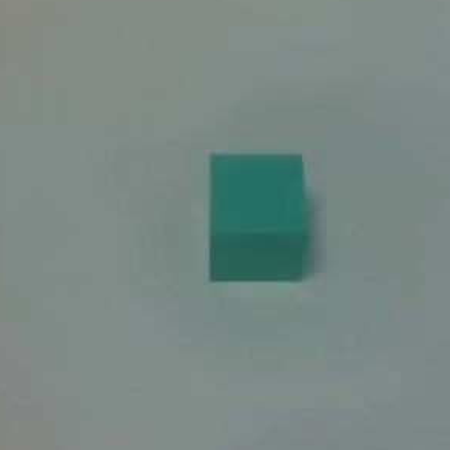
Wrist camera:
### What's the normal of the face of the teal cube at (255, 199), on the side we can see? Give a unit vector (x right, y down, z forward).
[0.03, -0.56, -0.83]

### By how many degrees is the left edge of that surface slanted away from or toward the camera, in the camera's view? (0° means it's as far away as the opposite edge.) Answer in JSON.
{"direction": "toward", "degrees": 4}

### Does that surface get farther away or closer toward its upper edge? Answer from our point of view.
Farther away.

